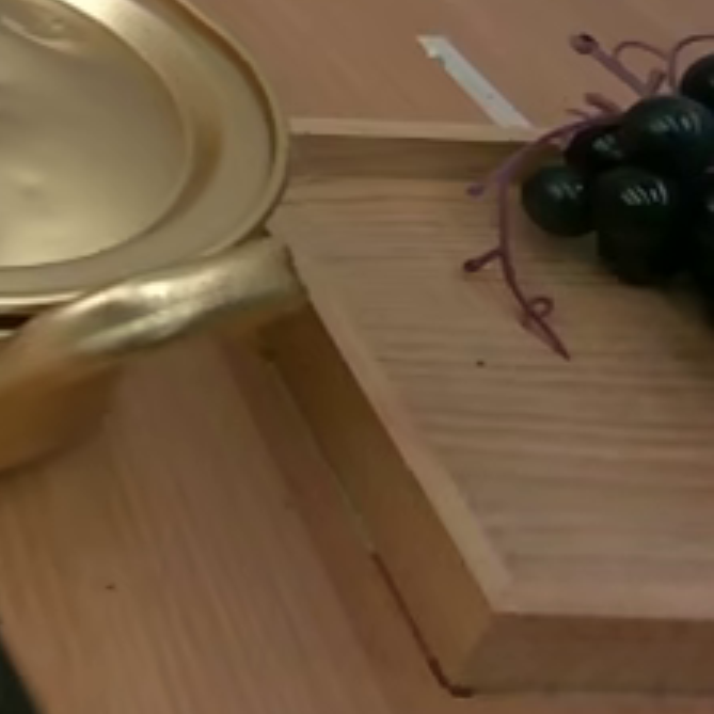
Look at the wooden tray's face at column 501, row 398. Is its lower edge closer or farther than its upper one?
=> closer
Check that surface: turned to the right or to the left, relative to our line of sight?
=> right
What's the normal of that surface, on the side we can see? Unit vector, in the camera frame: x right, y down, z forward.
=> [0.34, -0.71, -0.62]
